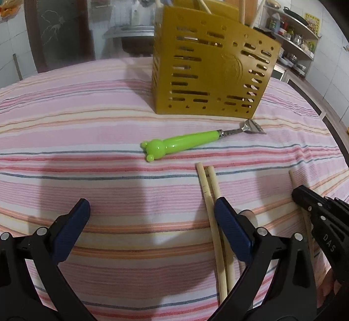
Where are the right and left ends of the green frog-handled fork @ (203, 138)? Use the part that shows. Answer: (263, 123) and (142, 153)
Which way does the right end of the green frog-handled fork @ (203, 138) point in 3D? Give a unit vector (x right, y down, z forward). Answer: x=0.88, y=-0.25, z=0.41
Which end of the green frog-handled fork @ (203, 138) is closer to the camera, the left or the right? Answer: Left
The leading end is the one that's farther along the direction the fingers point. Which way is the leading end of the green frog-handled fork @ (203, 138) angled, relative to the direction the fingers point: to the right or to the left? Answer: Right
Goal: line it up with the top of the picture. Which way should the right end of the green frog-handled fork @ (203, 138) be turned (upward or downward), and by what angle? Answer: Turn it 14° down
